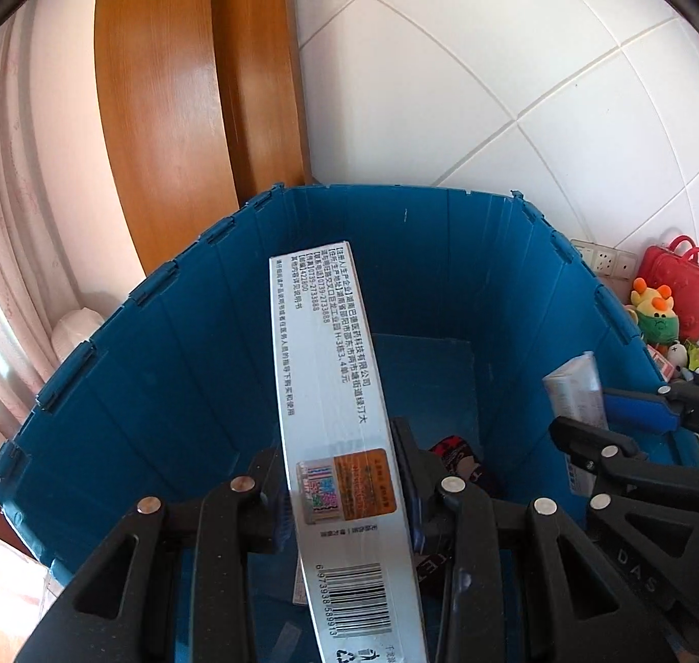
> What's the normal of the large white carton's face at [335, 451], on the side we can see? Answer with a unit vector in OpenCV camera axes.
(-0.08, -0.50, -0.86)
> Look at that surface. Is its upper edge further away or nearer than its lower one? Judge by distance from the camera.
Further away.
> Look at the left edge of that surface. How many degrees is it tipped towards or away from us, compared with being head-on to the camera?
7° away.
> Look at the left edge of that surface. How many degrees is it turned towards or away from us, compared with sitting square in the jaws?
6° away.
